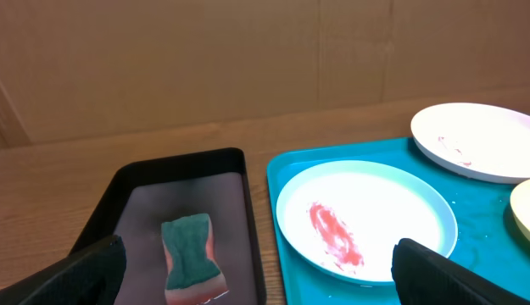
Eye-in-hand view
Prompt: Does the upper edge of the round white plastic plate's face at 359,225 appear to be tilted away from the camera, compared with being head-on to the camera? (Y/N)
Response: Y

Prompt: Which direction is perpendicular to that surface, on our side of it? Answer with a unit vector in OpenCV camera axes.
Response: [-0.09, -0.84, -0.54]

